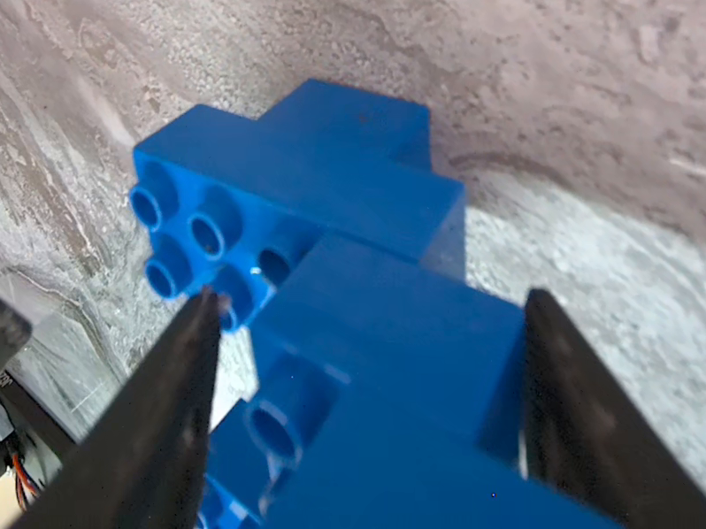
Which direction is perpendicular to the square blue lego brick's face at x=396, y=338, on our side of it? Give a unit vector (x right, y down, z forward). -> x=-0.04, y=-0.69, z=-0.72
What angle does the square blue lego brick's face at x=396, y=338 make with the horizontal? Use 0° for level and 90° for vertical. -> 87 degrees
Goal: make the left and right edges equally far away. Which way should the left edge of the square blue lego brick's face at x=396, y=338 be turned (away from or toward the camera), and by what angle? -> 0 degrees
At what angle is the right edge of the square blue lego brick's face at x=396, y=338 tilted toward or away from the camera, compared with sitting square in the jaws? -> toward by 2 degrees
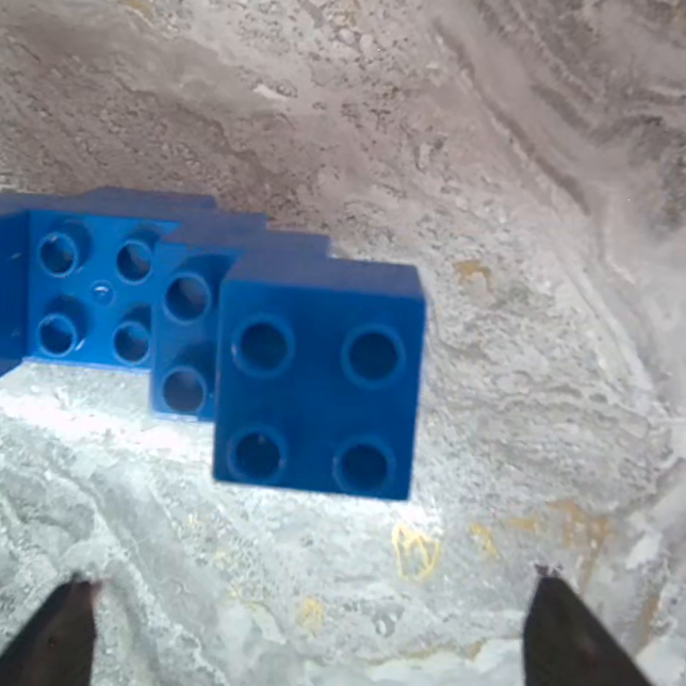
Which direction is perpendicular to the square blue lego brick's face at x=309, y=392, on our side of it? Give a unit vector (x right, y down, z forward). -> x=0.01, y=0.27, z=-0.96
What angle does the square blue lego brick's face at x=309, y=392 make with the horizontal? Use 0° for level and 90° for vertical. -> 2 degrees
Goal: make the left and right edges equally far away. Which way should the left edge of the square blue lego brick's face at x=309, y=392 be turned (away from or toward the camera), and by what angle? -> turn it toward the camera by 2 degrees
